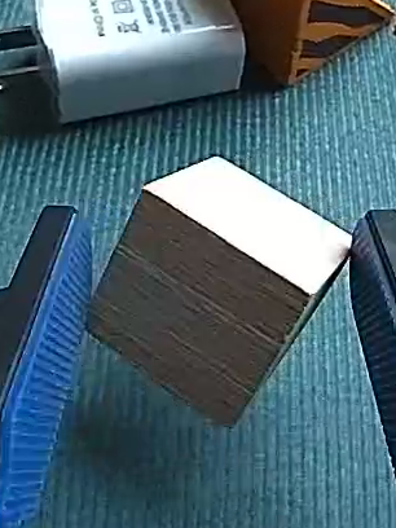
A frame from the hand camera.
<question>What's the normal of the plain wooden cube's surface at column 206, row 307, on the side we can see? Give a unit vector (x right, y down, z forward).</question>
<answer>x=-0.46, y=0.40, z=-0.79</answer>
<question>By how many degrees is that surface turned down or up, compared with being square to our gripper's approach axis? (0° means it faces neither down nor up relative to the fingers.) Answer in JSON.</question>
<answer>{"direction": "up", "degrees": 6}</answer>
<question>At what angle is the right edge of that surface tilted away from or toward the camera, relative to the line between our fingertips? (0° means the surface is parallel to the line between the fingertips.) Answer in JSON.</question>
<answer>{"direction": "toward", "degrees": 27}</answer>
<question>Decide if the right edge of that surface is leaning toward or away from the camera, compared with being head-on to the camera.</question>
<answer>toward</answer>
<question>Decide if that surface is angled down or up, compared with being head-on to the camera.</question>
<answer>down</answer>
